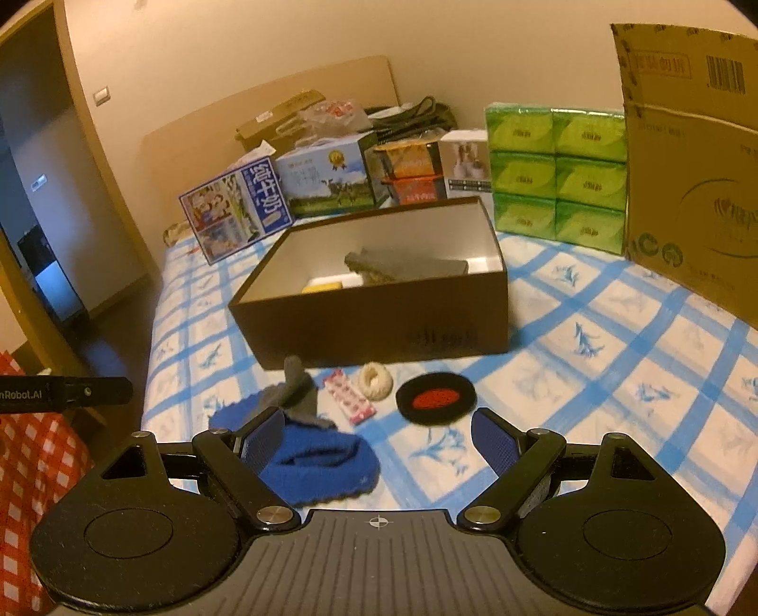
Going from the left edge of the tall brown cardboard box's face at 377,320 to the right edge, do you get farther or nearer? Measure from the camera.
Nearer.
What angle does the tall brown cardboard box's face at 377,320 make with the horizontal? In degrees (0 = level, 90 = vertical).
89 deg.
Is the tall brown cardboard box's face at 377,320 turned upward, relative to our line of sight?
Nope.
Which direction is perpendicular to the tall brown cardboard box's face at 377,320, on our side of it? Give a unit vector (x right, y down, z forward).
[-0.13, 0.59, -0.79]
